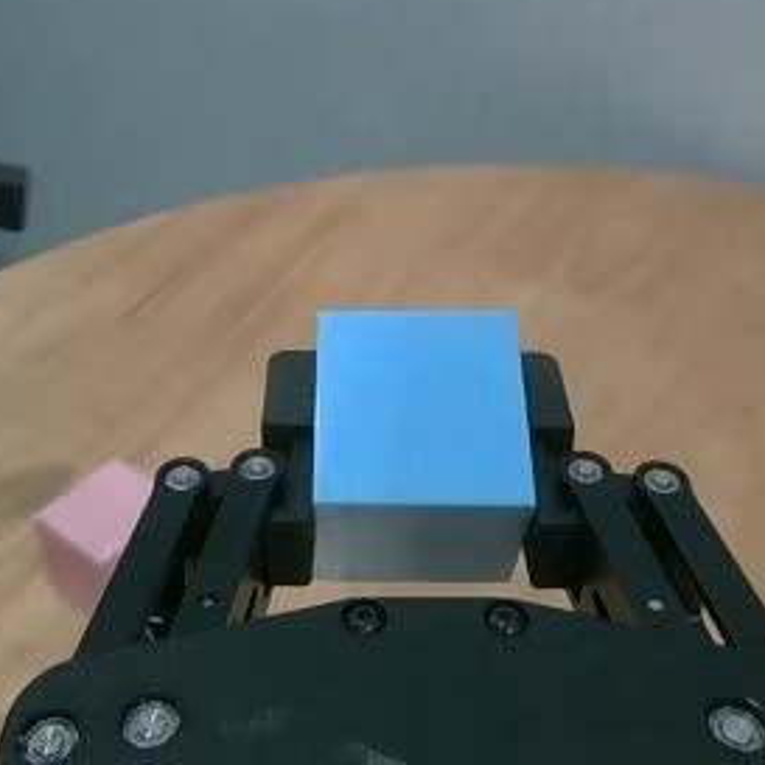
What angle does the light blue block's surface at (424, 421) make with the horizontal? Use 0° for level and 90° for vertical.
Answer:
24°
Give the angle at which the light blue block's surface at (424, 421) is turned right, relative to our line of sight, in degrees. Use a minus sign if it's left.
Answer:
4
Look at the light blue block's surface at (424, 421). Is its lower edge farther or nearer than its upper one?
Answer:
Nearer
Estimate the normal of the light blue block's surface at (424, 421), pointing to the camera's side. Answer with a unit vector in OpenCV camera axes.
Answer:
[0.04, -0.48, -0.88]
